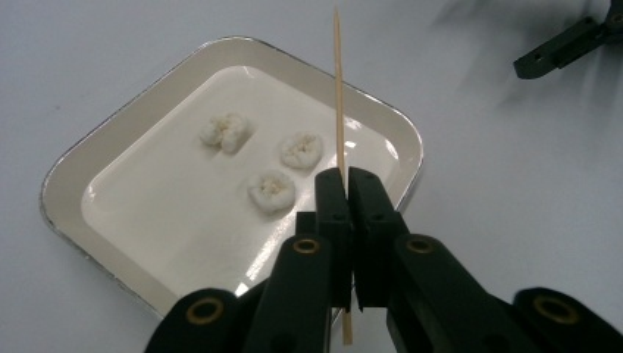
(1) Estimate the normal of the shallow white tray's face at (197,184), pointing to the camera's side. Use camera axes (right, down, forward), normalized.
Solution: [0.06, -0.47, -0.88]
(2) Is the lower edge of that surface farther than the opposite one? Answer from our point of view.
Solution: No.
